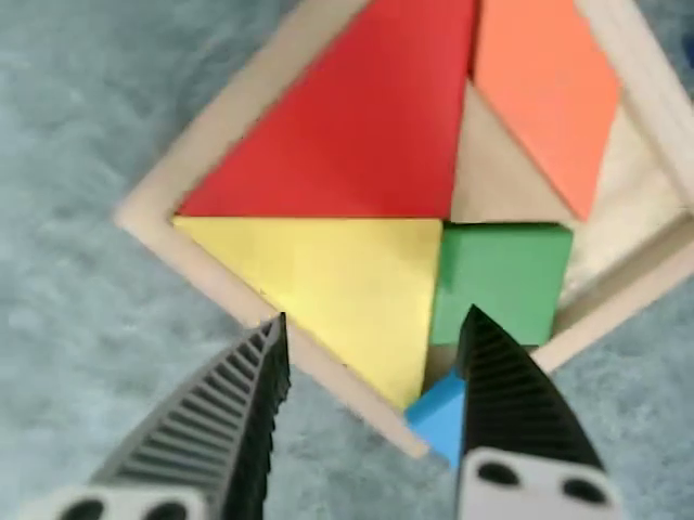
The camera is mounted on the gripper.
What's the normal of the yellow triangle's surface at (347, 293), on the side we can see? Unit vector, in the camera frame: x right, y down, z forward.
[0.03, 0.46, -0.89]
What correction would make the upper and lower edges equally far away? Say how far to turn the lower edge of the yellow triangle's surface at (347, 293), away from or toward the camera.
Turn it 31 deg toward the camera
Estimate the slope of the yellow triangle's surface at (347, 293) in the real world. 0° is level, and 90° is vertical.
1 deg
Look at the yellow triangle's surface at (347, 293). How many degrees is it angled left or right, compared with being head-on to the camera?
2 deg right
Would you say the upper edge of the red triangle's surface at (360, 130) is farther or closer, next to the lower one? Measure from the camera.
Closer
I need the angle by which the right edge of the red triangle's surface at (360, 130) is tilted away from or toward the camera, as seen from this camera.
4 deg away from the camera
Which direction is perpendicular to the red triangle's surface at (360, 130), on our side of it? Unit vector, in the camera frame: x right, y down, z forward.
[0.04, 0.45, -0.89]
